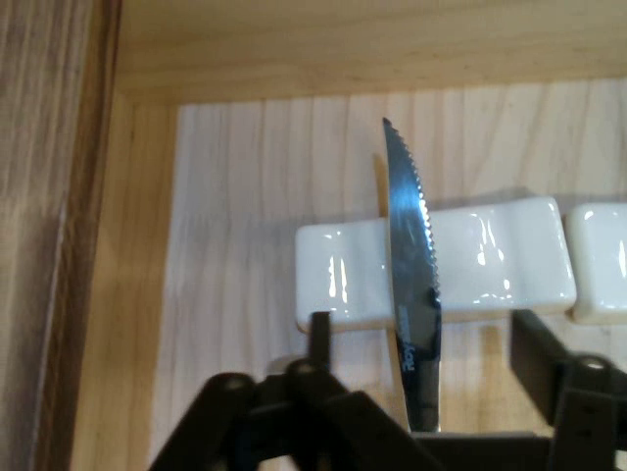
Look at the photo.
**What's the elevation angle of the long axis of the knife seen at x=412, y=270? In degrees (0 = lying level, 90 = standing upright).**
8 deg

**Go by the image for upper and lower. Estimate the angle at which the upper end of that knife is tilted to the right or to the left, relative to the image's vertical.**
to the left by 6 deg

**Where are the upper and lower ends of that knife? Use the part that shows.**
x=397, y=117 and x=428, y=431

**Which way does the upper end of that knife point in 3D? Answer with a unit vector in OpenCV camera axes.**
(-0.08, -0.99, 0.11)

